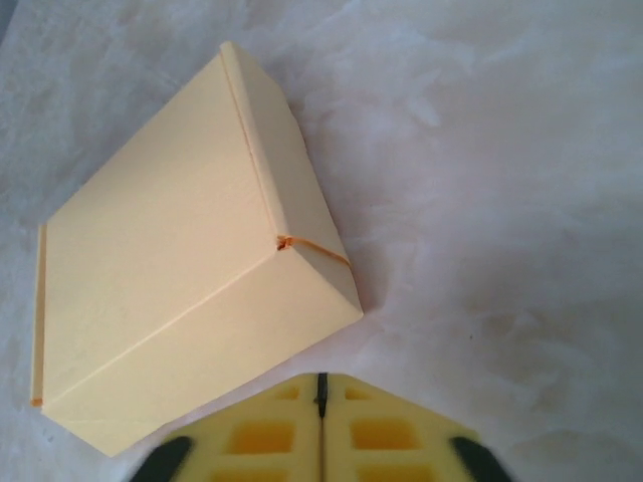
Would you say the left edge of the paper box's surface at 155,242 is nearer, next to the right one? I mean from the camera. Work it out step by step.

Normal (right, down, forward): [-0.53, -0.26, -0.81]
Result: no

